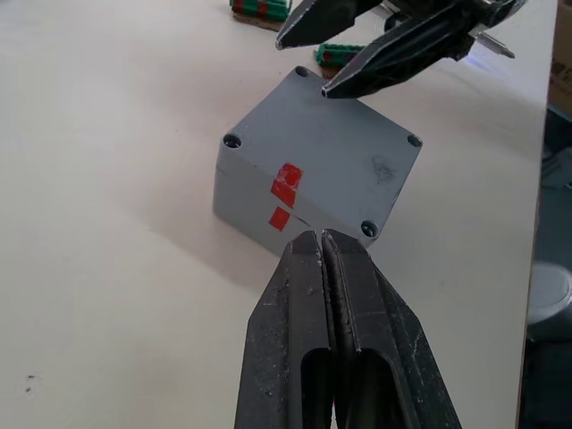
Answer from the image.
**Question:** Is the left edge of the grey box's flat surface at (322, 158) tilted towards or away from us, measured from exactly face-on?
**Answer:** Towards.

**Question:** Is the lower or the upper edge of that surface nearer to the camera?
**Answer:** Lower.

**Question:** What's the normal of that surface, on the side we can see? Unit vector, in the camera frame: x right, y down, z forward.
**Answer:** [0.23, -0.45, -0.86]

